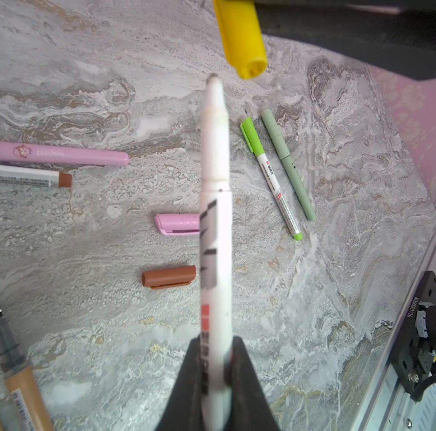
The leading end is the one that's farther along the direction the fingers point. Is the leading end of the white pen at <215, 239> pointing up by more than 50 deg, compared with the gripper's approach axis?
Yes.
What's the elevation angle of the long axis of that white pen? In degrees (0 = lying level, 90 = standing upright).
12 deg.
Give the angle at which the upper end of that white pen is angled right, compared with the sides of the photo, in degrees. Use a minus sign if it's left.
0
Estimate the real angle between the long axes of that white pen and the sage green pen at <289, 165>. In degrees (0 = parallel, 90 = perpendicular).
26 deg.
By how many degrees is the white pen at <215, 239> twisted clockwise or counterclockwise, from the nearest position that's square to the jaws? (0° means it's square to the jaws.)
0 deg.
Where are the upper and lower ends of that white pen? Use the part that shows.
<214, 74> and <216, 430>
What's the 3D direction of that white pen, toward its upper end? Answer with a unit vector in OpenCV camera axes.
x=-0.01, y=-1.00, z=-0.01
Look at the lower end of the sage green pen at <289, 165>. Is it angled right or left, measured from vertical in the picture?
Right.
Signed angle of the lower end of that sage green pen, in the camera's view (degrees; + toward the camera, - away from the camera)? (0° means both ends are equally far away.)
-2
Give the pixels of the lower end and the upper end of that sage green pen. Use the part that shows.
<313, 220> and <264, 109>
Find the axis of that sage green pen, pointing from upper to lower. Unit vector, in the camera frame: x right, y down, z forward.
x=0.45, y=0.89, z=0.07
